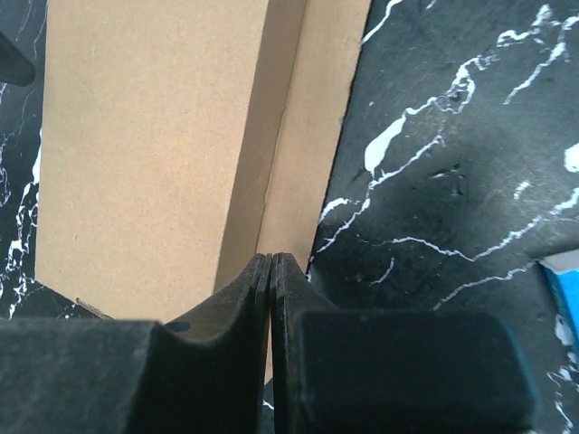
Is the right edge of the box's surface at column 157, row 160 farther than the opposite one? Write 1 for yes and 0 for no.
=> 0
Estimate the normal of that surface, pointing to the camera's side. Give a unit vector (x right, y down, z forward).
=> x=-0.41, y=0.13, z=-0.90
